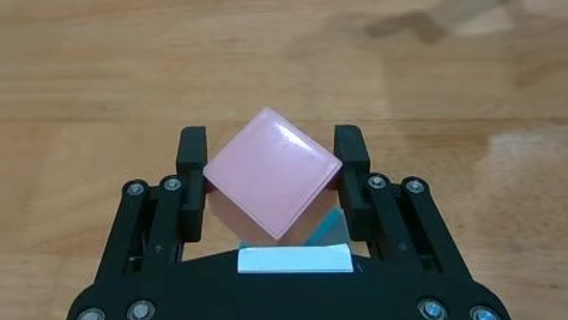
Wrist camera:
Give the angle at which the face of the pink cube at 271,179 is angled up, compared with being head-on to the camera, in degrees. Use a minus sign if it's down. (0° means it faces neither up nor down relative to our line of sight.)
24
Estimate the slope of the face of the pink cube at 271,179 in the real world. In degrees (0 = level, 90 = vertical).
11°
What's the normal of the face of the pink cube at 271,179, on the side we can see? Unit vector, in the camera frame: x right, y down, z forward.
x=0.00, y=-0.44, z=-0.90
